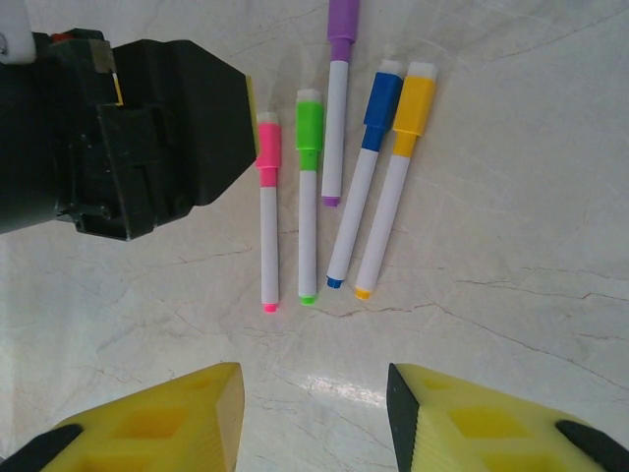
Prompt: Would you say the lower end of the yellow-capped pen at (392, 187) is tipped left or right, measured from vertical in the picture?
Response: Left

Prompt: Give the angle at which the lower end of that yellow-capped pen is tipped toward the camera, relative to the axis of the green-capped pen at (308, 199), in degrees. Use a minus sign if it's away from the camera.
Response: 0

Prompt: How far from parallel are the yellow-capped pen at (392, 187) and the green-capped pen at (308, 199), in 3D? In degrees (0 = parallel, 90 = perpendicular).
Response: 12 degrees

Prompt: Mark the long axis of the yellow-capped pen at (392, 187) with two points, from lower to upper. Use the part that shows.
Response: (361, 299) and (426, 63)

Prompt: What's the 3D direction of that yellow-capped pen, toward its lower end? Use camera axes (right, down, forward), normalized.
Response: x=-0.22, y=0.94, z=0.26

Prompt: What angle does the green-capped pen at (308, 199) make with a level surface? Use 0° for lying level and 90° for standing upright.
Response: 6 degrees

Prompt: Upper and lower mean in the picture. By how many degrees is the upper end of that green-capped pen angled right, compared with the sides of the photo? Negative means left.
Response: 1

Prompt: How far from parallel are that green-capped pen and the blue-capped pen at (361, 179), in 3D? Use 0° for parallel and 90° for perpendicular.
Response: 13 degrees

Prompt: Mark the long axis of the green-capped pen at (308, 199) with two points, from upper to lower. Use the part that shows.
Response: (310, 89) and (306, 304)

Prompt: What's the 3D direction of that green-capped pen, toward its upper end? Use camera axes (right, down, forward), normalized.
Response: x=0.02, y=-0.98, z=-0.22

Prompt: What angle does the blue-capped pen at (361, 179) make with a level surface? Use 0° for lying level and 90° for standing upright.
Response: 3 degrees

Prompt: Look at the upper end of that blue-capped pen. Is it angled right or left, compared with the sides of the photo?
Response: Right

